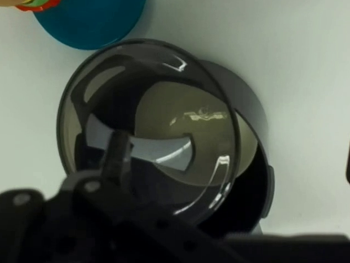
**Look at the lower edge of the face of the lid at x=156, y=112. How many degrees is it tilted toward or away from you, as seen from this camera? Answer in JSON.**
{"direction": "away", "degrees": 10}

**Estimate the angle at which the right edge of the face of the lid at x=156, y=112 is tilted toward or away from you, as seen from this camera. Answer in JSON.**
{"direction": "toward", "degrees": 24}

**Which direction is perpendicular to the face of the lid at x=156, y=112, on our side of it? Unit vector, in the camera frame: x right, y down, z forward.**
[-0.36, 0.20, -0.91]

